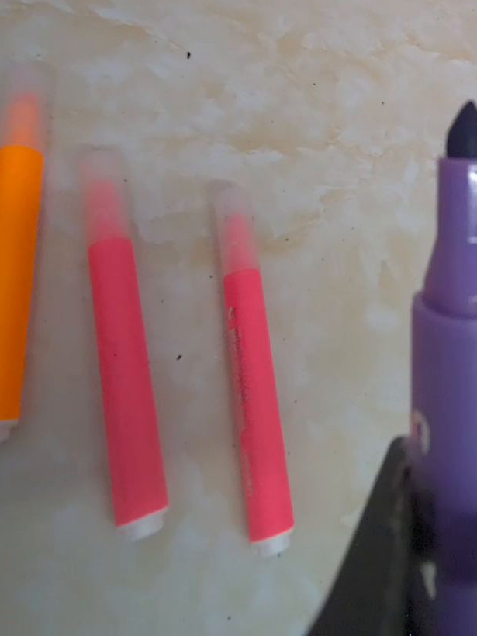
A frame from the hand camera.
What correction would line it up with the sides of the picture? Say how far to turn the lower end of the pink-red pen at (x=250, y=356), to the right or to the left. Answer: Turn it to the left by 8 degrees.
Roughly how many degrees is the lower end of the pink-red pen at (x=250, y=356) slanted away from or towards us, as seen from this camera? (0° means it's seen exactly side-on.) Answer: Towards us by 10 degrees.
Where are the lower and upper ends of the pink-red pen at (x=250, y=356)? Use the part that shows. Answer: (x=277, y=553) and (x=226, y=185)
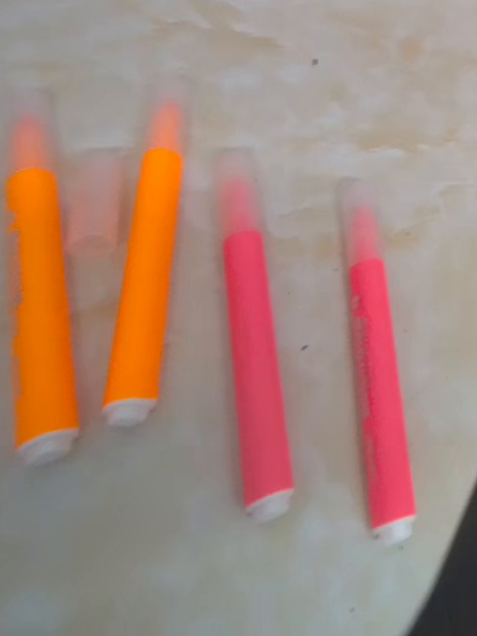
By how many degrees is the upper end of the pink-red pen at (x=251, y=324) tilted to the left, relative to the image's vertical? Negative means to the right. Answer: 6
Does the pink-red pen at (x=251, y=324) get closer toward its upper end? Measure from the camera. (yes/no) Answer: No.
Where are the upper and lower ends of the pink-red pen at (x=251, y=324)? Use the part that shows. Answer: (x=234, y=150) and (x=270, y=519)
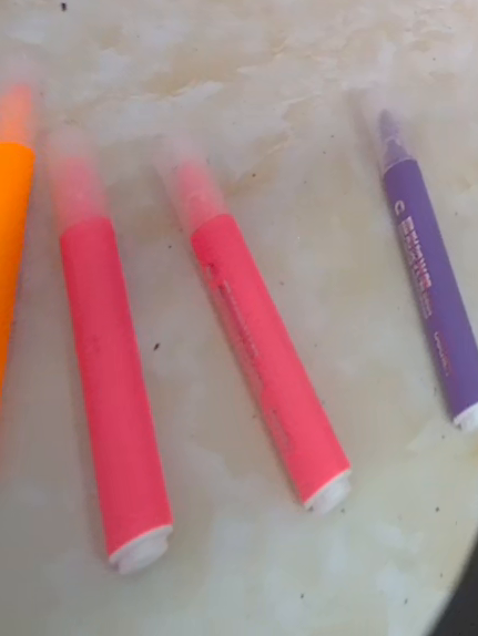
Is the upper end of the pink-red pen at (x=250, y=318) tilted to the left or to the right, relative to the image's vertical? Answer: To the left.
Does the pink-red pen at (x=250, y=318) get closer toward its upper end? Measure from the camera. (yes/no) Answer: No.
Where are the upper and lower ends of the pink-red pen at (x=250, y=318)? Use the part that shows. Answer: (x=172, y=139) and (x=332, y=508)
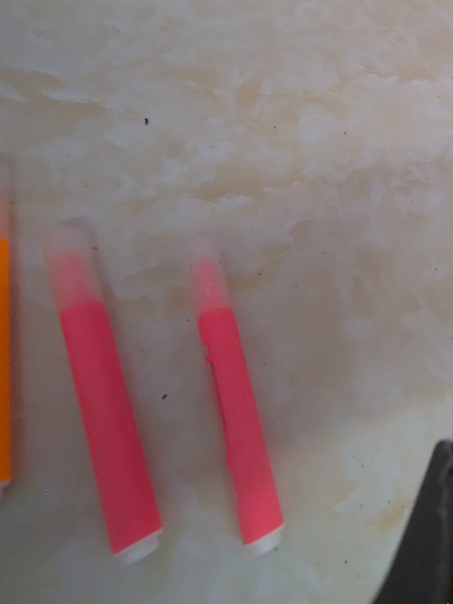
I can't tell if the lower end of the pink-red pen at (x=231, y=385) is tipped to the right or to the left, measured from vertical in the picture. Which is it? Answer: To the right.
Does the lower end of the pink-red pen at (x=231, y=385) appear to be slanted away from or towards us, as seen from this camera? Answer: Towards us.
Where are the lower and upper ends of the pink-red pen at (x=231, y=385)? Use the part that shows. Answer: (x=270, y=549) and (x=197, y=235)
